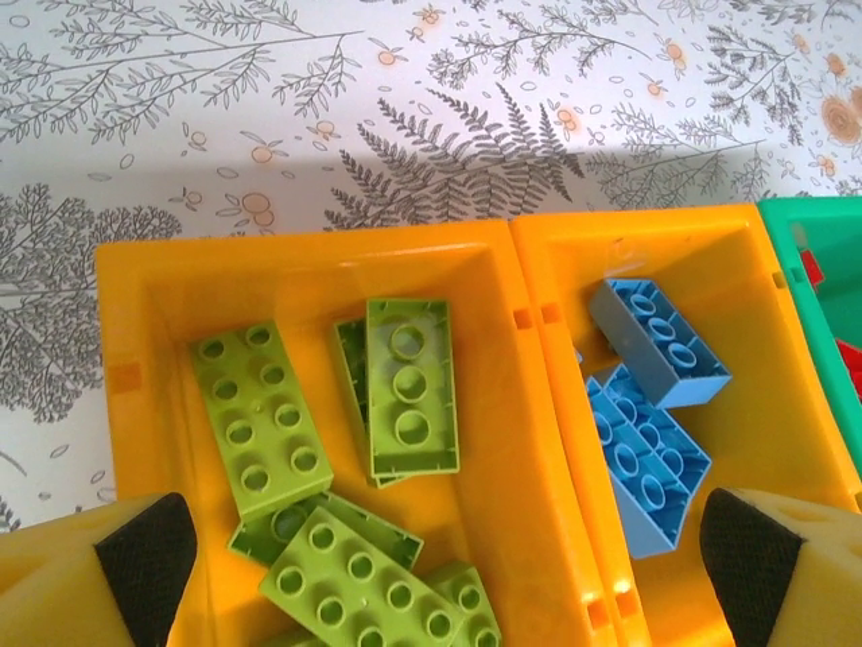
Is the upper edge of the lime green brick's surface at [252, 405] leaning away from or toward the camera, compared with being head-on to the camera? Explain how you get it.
Normal (right, down, forward): x=0.26, y=-0.41, z=-0.87
Result: Away.
